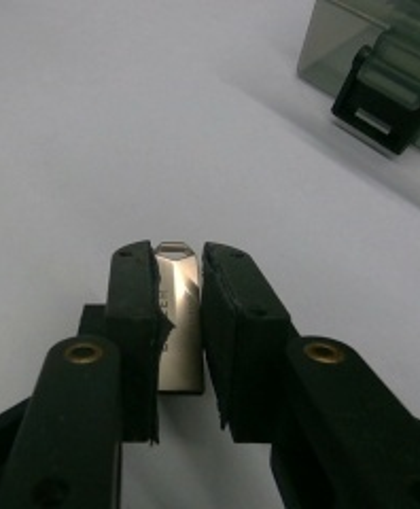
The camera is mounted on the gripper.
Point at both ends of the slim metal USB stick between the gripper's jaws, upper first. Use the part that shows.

179,242 and 182,393

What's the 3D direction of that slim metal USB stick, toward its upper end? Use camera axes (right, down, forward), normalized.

(-0.05, -0.90, 0.42)

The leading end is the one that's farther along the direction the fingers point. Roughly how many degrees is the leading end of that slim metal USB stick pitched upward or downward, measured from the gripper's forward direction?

48 degrees up

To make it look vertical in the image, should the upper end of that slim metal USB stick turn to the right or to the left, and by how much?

turn it 1 degree right

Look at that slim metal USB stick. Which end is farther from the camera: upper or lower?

upper

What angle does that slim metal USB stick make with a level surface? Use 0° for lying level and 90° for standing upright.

7 degrees

